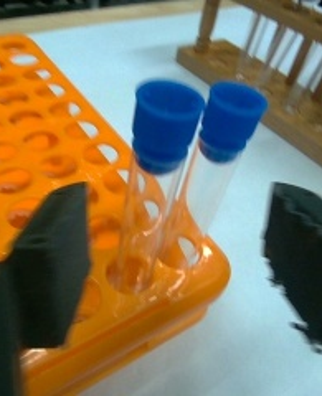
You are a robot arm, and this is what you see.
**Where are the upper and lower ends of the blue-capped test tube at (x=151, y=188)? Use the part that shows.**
(x=173, y=81) and (x=130, y=293)

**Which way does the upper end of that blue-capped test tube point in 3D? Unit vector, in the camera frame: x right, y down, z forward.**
(0.16, -0.67, -0.73)

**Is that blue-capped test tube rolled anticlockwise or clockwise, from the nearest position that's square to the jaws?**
Clockwise.

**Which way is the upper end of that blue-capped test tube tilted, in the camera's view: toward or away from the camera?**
Toward.

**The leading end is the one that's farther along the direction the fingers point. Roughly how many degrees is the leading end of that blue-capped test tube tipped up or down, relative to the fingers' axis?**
Down by 60 deg.

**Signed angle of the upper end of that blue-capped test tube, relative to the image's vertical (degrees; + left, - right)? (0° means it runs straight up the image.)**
-11

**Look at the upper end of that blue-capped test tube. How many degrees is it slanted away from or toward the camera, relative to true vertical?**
Toward by 2 deg.

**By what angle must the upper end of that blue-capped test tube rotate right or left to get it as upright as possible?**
Turn it left by 1 deg.

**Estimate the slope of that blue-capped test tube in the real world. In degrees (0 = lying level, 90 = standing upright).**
88 deg.

